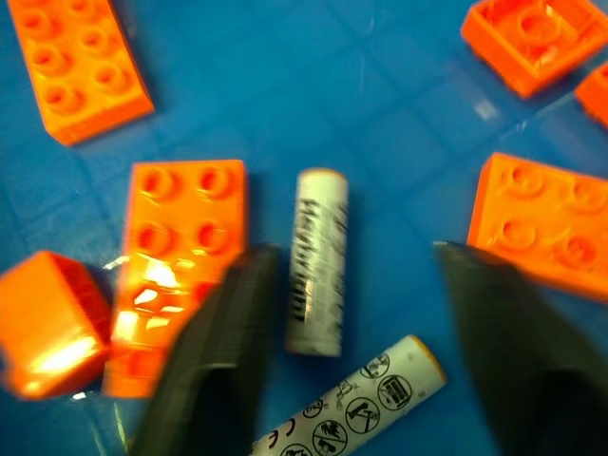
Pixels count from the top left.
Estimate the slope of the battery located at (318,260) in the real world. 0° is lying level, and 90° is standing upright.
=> 3°
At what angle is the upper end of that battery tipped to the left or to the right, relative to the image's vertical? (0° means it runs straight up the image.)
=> 2° right
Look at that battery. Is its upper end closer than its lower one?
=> Nope
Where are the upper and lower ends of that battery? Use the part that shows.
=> (322,169) and (314,355)
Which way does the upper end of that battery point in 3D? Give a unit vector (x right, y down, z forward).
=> (0.05, -0.97, 0.25)
